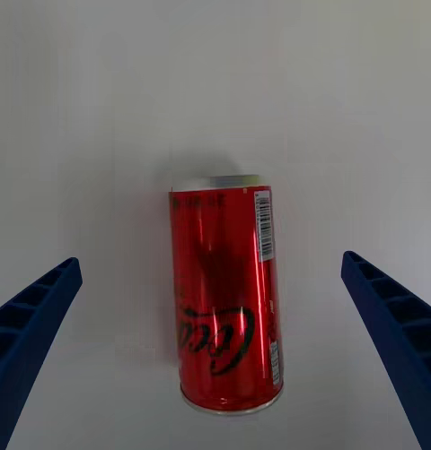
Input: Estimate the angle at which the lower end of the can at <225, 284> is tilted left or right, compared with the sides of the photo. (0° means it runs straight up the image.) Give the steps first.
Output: Ends: lower <237, 413>; upper <216, 177>
Result: 5° right
